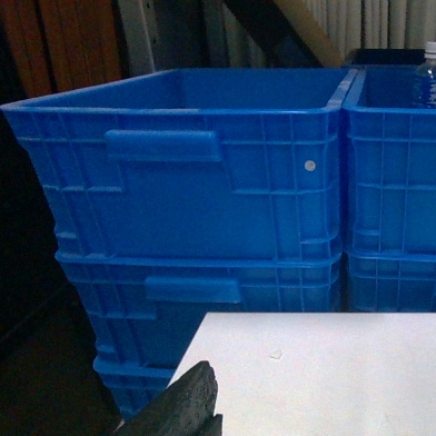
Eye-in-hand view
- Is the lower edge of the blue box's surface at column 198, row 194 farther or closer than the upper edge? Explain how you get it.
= Normal (right, down, forward): x=-0.29, y=0.42, z=-0.86
Result: Farther
